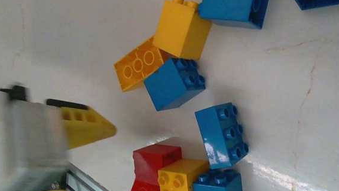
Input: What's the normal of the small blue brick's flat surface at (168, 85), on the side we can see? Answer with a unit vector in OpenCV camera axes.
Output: [-0.62, 0.07, -0.78]
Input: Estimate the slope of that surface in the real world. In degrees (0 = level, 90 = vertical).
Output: 0 degrees.
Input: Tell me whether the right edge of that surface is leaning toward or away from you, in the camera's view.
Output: Toward me.
